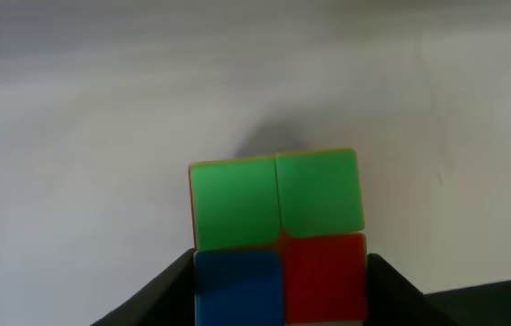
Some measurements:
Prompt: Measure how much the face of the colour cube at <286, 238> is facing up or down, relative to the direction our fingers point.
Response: Up by 40 degrees

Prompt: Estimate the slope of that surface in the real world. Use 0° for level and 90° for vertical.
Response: 3 degrees

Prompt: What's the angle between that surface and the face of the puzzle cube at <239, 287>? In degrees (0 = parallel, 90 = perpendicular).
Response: 5 degrees

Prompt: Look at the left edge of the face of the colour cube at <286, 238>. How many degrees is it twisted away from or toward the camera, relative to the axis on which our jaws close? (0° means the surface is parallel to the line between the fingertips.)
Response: Toward by 2 degrees

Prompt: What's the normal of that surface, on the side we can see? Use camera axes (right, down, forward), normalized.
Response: x=-0.06, y=-0.21, z=-0.98

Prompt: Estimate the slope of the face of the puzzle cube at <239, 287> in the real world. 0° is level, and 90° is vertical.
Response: 8 degrees

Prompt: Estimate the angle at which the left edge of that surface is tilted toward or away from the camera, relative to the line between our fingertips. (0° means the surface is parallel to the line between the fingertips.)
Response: Toward by 3 degrees

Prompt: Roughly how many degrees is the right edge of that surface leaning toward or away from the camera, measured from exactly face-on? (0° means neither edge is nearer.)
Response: Toward by 5 degrees

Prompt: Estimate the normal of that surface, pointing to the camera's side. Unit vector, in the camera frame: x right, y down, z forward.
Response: x=-0.05, y=-0.12, z=-0.99

